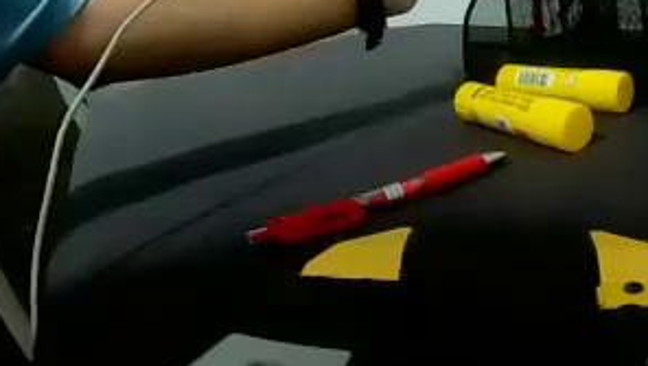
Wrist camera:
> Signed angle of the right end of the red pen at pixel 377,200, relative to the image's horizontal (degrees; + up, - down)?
19
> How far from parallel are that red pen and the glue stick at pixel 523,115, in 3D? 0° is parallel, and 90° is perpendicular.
85°
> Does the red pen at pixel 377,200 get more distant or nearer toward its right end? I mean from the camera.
more distant
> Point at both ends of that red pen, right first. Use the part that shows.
504,153 and 249,240
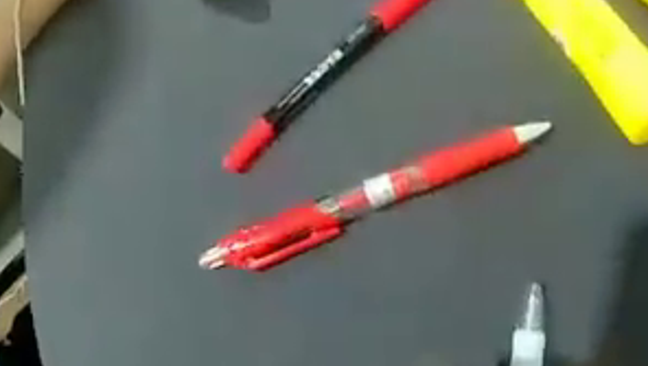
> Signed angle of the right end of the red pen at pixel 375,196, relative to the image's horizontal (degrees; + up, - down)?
23
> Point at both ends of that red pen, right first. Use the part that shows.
550,122 and 203,272
